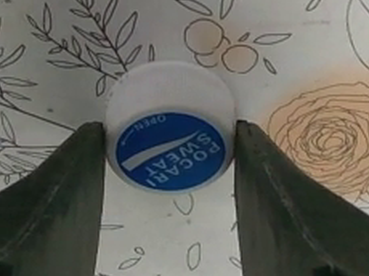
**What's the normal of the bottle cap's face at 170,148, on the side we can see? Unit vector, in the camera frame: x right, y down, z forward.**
[0.04, 0.71, -0.70]

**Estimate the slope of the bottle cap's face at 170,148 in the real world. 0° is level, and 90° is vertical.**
2 deg

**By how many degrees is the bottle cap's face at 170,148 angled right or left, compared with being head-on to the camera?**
2 deg right

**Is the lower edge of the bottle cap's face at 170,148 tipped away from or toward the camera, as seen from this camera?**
away from the camera

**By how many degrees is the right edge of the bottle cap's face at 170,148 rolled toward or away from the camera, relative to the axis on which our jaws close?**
2 deg away from the camera

